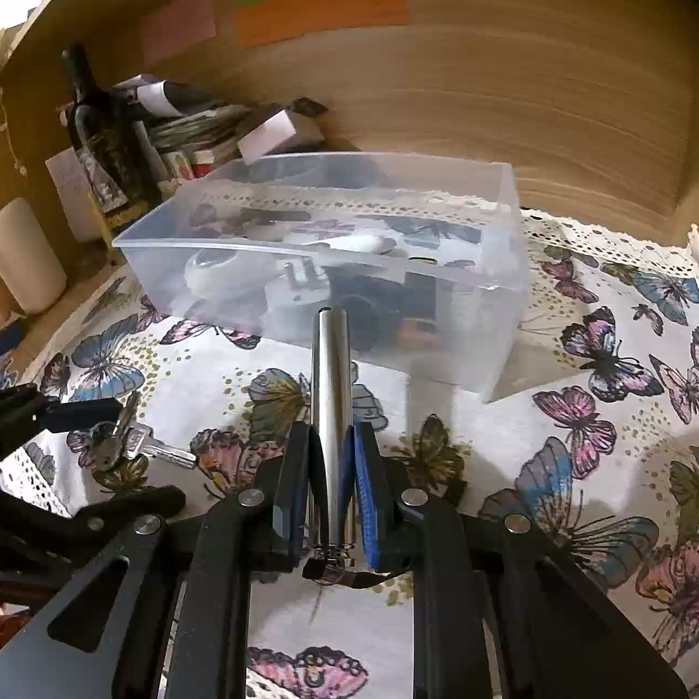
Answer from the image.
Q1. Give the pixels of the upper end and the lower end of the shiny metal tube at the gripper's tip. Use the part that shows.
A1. (329, 307) and (337, 558)

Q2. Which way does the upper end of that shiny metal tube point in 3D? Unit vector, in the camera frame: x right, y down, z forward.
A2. x=-0.06, y=-0.81, z=0.59

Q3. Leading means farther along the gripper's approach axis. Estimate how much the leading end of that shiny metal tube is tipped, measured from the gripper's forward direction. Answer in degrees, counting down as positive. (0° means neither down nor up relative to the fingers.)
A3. -39

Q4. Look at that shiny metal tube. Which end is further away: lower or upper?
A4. The upper end

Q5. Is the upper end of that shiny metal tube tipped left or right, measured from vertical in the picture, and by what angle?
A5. Left by 2°

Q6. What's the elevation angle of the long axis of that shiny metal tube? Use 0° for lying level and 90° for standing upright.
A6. 6°

